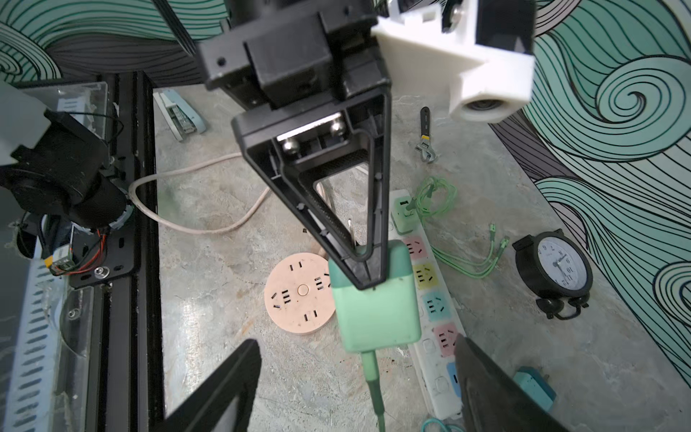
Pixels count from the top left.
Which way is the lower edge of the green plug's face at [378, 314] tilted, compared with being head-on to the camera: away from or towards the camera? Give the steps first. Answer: Normal (right, down, forward): x=-0.06, y=0.10, z=-0.99
Result: Away from the camera
